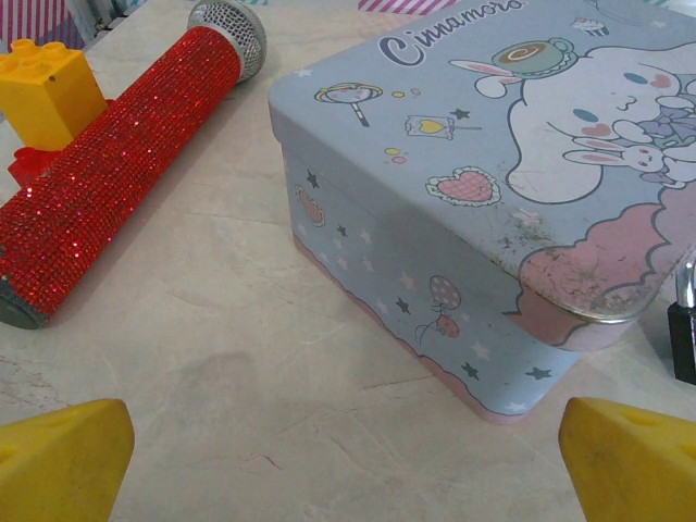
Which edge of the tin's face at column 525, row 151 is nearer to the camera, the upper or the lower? lower
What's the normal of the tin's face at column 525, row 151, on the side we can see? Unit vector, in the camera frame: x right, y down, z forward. [0.02, -0.62, -0.78]
